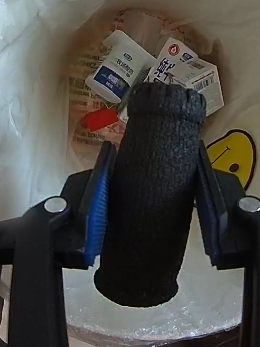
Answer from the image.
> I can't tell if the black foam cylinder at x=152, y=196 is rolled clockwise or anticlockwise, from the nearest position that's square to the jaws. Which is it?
clockwise
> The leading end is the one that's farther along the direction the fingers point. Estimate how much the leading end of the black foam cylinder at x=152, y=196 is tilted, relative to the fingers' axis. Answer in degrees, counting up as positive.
56
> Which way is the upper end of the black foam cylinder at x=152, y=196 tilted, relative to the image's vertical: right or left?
right
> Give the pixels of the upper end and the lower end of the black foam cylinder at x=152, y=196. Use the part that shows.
x=171, y=84 and x=130, y=307
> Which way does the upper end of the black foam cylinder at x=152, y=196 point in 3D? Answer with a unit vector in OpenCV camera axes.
x=0.19, y=-0.98, z=-0.01
